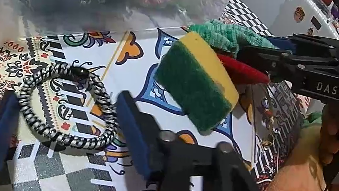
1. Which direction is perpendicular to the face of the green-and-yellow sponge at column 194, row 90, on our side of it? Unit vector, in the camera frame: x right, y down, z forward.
(-0.57, 0.36, -0.74)
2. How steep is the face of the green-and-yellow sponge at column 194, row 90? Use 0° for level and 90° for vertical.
85°
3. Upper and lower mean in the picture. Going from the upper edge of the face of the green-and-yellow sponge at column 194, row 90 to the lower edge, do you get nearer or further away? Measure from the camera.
further away
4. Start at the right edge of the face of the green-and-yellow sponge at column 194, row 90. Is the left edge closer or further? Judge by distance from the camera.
further
